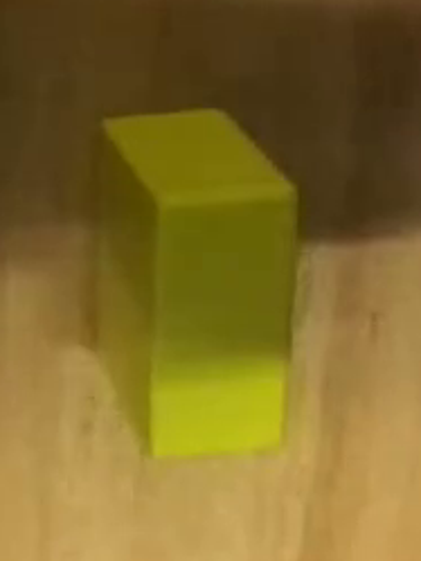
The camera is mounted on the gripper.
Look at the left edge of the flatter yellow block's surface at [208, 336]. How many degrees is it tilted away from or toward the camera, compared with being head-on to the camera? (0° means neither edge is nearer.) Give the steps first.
Normal (right, down, forward): x=0.26, y=0.42, z=-0.87
Result: 17 degrees toward.

